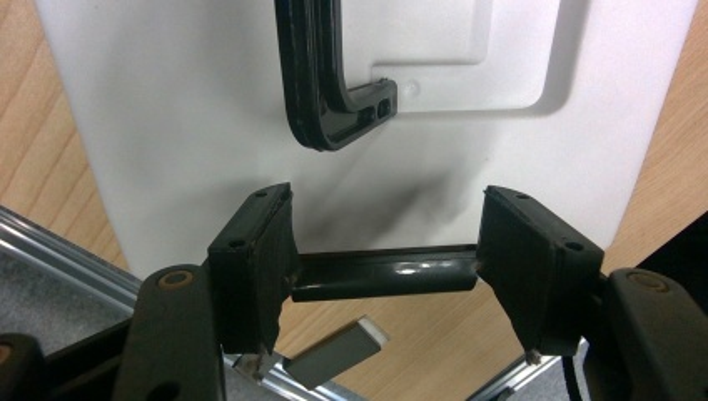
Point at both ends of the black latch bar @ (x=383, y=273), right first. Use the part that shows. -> (x=477, y=264) and (x=292, y=281)
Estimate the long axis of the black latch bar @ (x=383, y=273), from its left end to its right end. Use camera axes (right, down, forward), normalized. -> x=1.00, y=-0.08, z=0.03
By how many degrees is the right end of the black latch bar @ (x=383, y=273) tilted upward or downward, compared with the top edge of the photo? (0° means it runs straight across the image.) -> 5° upward
